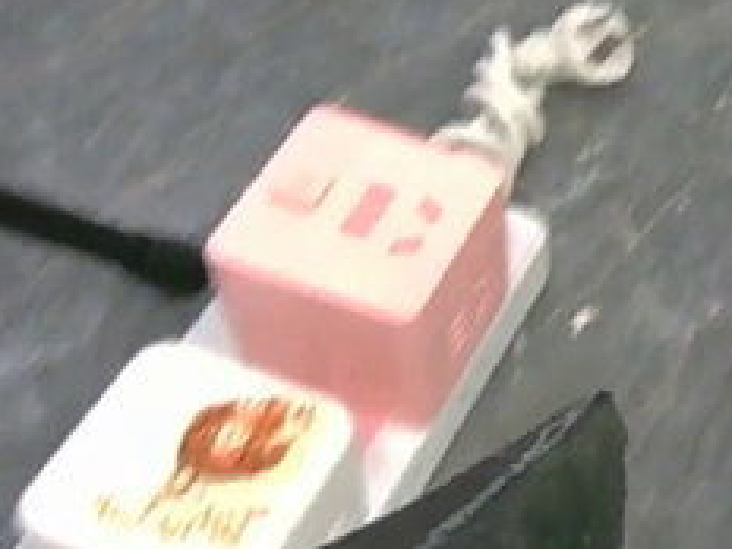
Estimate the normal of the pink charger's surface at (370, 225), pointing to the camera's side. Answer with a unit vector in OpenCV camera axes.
x=-0.08, y=-0.58, z=-0.81
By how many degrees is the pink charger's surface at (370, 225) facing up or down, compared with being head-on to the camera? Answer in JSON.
{"direction": "up", "degrees": 38}
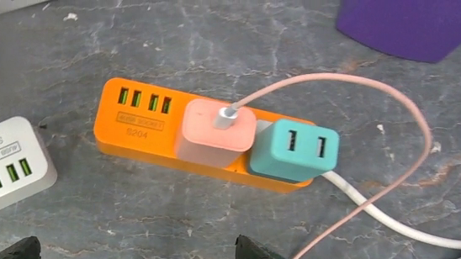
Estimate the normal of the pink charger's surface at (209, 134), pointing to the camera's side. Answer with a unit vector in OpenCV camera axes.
x=0.24, y=-0.28, z=-0.93
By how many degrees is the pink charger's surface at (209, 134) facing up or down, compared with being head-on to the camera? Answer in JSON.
{"direction": "up", "degrees": 16}
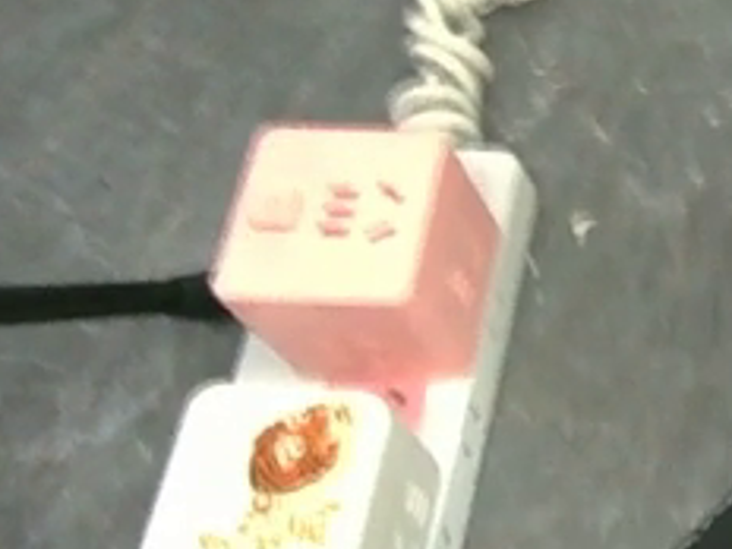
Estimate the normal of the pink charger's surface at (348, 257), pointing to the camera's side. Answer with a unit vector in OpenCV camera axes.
x=-0.33, y=-0.46, z=-0.82
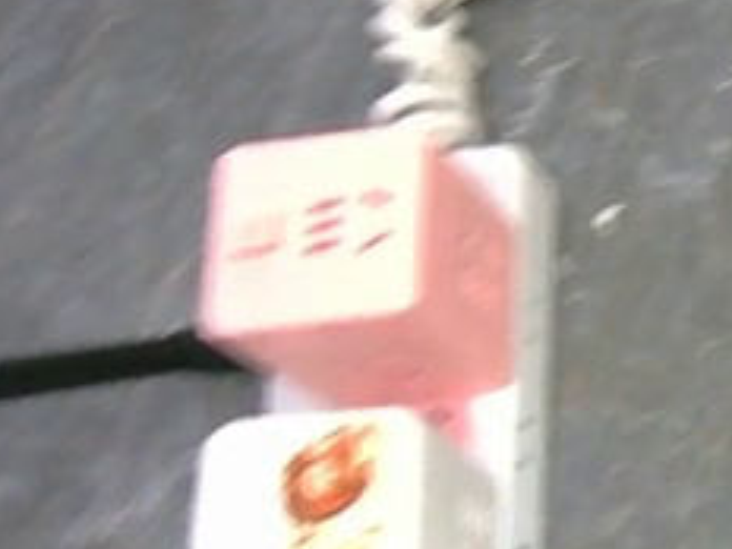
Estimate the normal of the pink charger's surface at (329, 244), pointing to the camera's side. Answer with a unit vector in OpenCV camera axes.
x=-0.45, y=-0.43, z=-0.78
